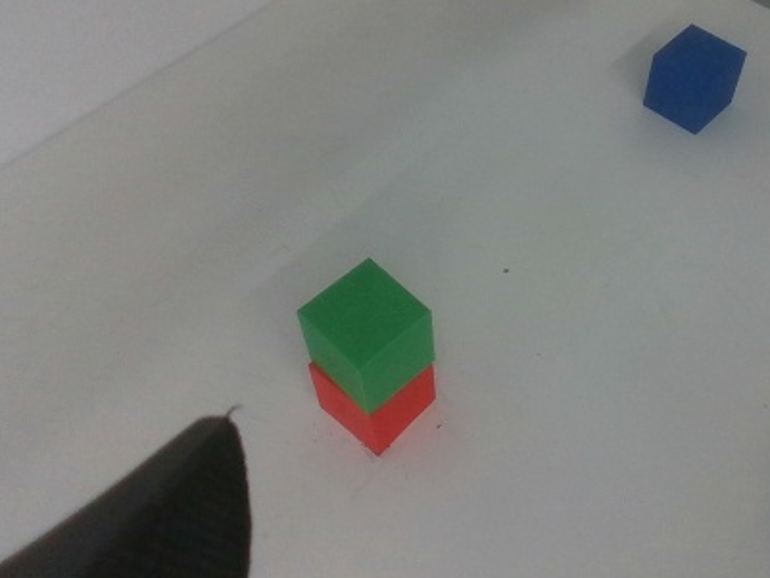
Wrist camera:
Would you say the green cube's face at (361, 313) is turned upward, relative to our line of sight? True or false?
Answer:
True
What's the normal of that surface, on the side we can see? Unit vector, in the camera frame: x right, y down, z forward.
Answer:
(-0.07, -0.51, -0.86)
